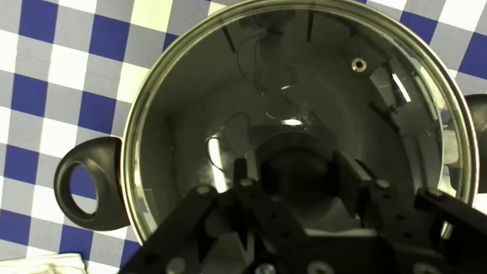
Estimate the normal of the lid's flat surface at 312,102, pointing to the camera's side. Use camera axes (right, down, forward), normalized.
x=-0.12, y=0.08, z=-0.99
